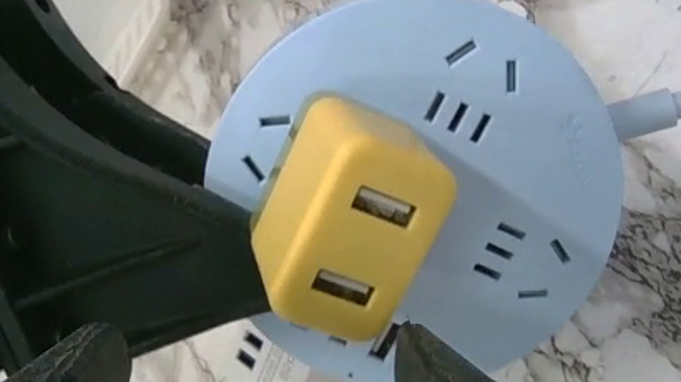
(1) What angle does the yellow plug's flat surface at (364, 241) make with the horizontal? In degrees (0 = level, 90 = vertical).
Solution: 58°
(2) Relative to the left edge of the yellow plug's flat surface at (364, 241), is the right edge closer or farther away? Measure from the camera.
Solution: Farther away
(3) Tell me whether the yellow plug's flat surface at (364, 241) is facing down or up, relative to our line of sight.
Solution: Down
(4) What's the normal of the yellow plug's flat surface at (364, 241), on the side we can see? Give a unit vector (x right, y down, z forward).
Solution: (0.15, 0.32, -0.94)
